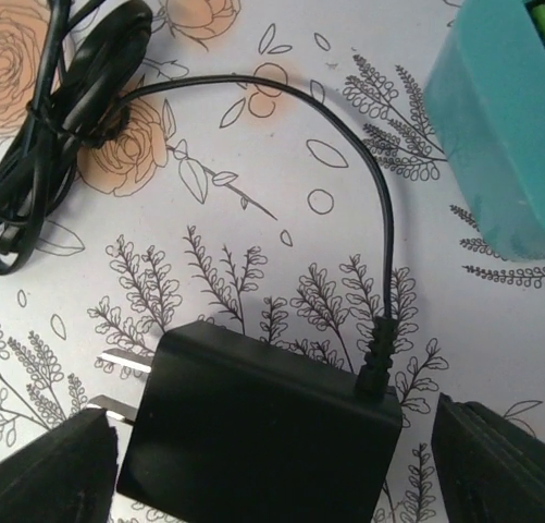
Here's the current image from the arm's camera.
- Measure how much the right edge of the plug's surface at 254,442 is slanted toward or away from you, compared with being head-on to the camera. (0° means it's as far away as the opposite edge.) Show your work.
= Normal (right, down, forward): [-0.16, 0.02, -0.99]
Result: Toward by 12 degrees.
